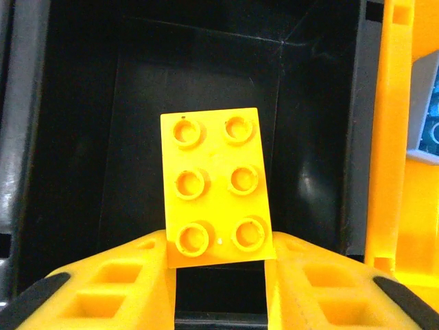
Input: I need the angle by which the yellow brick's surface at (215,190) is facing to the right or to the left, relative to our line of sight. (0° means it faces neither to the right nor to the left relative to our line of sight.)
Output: Right by 1 degree.
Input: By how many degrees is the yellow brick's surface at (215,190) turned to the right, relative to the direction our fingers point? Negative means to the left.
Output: 3
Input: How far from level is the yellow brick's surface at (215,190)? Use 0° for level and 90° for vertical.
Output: 7 degrees.
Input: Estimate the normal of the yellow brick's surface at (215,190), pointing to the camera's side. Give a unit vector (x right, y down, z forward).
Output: [0.04, -0.09, -1.00]
